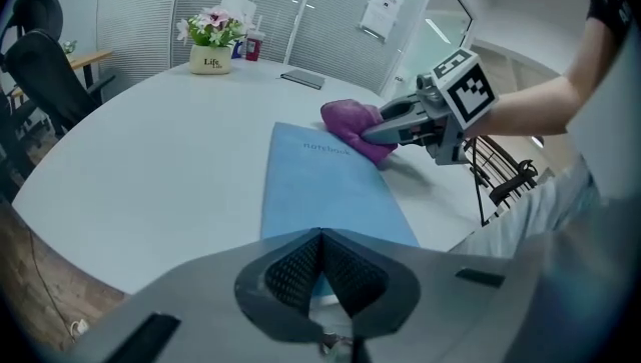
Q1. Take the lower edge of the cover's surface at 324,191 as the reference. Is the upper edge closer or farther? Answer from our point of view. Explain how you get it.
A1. Normal (right, down, forward): [0.32, -0.62, -0.71]
Result: farther

